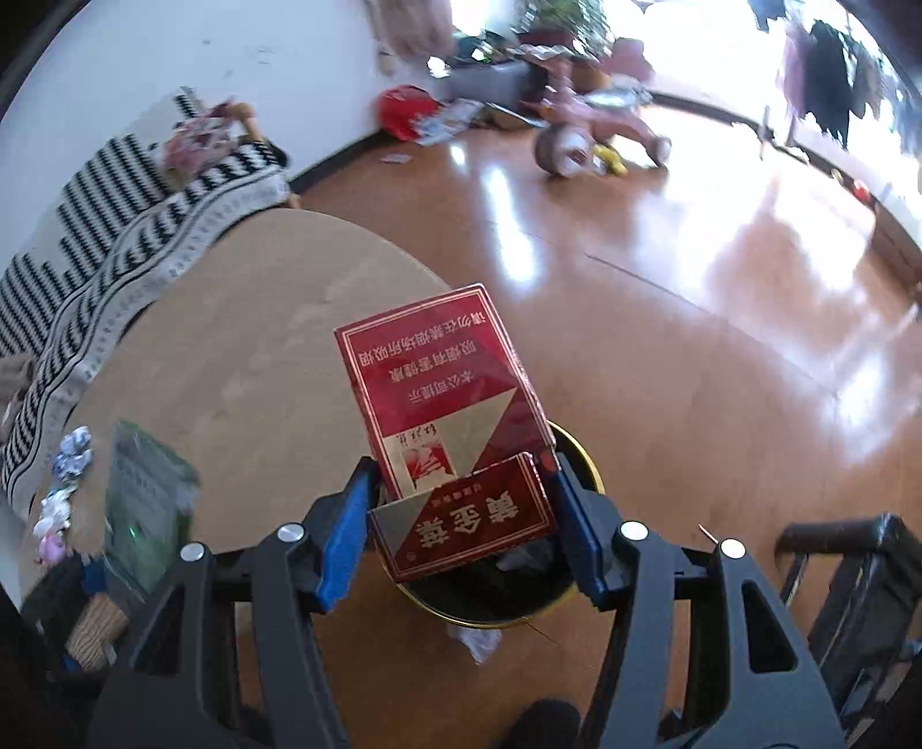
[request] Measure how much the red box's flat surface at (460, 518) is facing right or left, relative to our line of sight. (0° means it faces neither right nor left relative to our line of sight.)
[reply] 1 degree right.
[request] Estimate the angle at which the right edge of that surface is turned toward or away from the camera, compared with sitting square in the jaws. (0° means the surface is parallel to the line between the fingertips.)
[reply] 1 degree away.
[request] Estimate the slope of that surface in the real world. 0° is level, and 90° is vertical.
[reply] 25 degrees.
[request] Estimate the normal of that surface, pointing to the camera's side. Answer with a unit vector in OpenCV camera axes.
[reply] [0.02, -0.21, -0.98]
